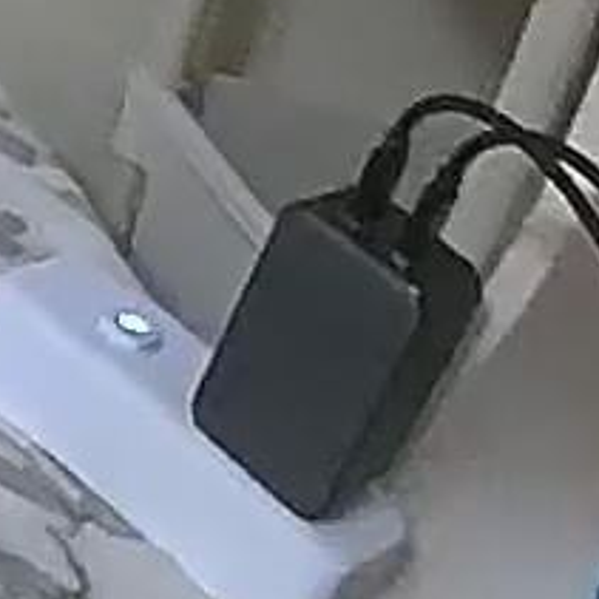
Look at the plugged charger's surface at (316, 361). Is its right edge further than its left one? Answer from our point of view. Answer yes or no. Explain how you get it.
Normal (right, down, forward): [-0.46, 0.21, -0.86]
Result: no
